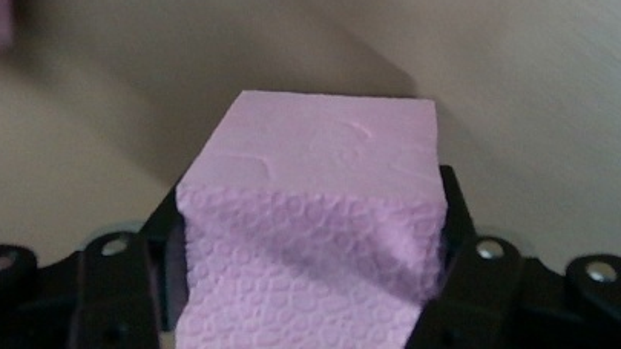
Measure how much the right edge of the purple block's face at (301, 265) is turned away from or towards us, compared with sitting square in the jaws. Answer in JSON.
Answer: {"direction": "towards", "degrees": 2}
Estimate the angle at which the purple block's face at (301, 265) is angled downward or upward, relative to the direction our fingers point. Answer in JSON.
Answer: {"direction": "down", "degrees": 5}
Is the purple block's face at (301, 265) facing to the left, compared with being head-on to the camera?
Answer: yes
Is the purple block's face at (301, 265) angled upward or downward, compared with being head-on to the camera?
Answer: down
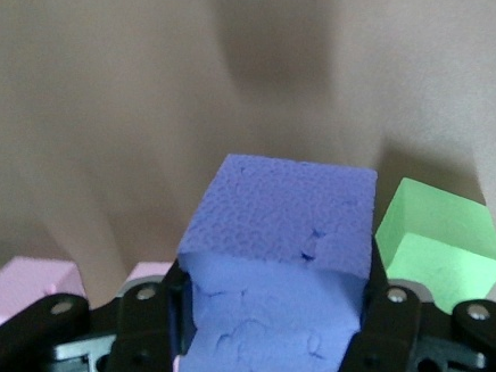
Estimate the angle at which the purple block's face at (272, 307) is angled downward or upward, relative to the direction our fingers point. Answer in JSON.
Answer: {"direction": "down", "degrees": 11}
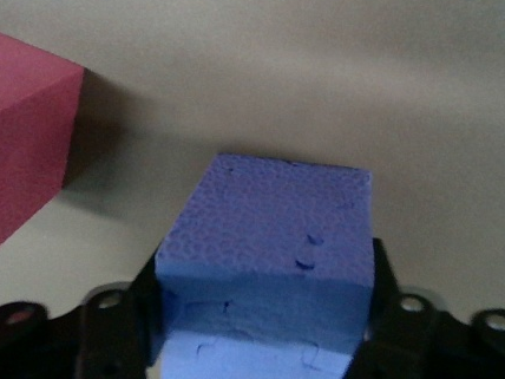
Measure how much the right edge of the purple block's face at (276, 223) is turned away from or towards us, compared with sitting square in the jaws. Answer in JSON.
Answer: {"direction": "away", "degrees": 8}
